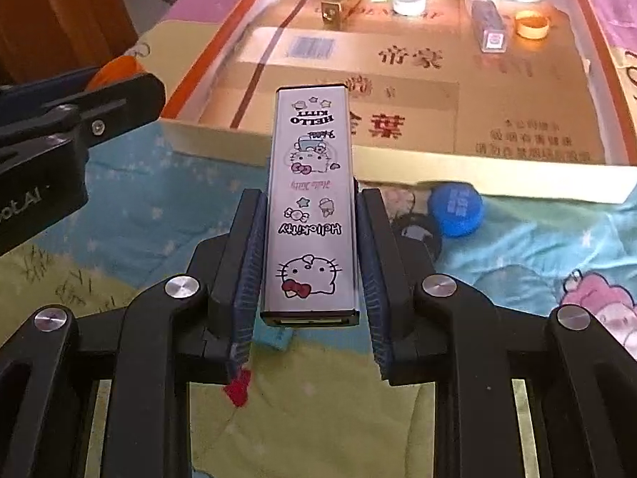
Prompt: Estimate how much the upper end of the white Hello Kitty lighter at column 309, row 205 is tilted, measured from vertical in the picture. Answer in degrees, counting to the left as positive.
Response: 0

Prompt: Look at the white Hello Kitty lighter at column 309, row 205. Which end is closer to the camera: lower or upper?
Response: Lower.

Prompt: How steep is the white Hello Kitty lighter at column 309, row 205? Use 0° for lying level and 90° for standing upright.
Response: 5°.

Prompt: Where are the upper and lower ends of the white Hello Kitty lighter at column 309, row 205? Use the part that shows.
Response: column 310, row 83 and column 308, row 325

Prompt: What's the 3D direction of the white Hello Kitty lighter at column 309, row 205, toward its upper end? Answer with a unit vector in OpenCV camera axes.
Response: (0.00, -0.91, 0.42)

